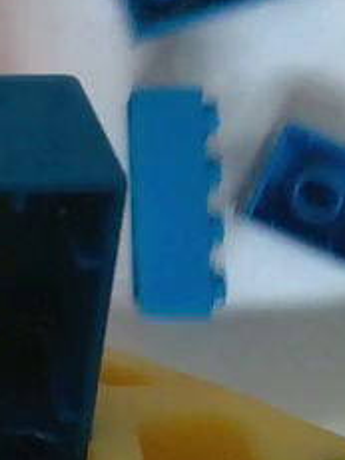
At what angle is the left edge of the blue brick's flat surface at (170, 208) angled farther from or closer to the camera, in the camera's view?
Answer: closer by 10 degrees
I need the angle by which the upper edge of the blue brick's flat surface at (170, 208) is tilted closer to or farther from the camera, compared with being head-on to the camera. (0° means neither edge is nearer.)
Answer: closer by 1 degree
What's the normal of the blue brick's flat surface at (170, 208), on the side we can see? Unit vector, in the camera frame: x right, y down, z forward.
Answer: (0.17, 0.04, -0.98)
